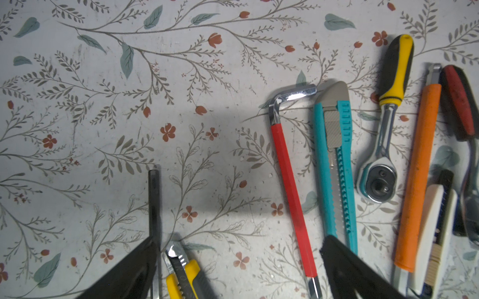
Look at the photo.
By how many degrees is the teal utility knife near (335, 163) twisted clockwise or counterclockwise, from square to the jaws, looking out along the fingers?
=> 3° counterclockwise
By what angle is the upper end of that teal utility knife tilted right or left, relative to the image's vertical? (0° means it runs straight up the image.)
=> 4° left
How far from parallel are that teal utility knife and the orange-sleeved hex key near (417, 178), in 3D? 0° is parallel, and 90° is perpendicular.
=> 19°
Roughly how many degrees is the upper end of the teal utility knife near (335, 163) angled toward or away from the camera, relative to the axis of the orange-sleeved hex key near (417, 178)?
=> 12° toward the camera
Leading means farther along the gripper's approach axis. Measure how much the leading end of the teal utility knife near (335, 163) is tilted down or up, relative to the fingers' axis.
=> 61° up
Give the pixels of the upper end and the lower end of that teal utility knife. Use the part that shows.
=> (329, 83) and (340, 250)
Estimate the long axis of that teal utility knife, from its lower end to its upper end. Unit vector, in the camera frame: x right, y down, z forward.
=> (-0.04, -1.00, 0.05)
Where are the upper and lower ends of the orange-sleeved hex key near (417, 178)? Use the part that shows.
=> (435, 63) and (399, 292)
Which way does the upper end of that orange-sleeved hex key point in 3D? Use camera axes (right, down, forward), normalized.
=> (0.28, -0.95, 0.11)
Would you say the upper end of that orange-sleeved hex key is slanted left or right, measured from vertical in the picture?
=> Right
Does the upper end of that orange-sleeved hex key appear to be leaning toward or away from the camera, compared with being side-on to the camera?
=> Away from the camera
